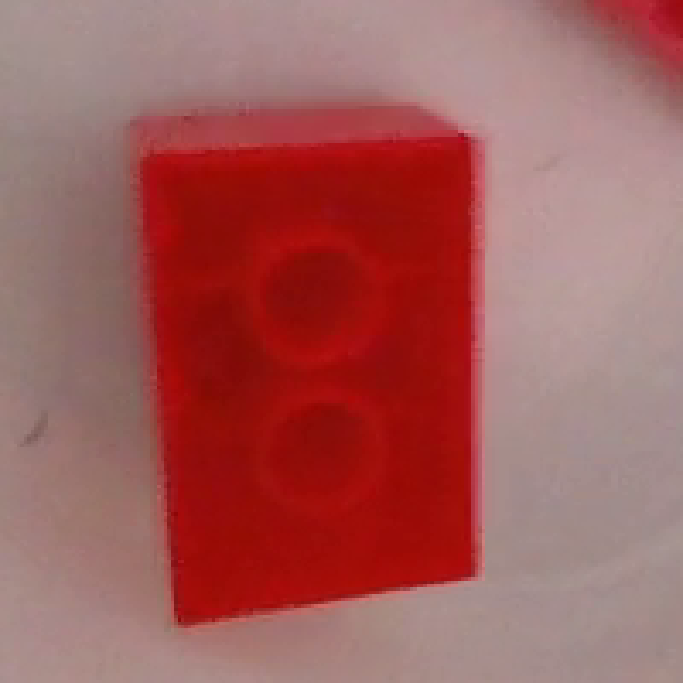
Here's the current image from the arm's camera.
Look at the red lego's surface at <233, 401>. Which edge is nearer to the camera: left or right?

left

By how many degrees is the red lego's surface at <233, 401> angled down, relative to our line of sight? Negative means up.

19

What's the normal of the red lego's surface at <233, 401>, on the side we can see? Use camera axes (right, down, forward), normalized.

x=0.27, y=0.28, z=-0.92

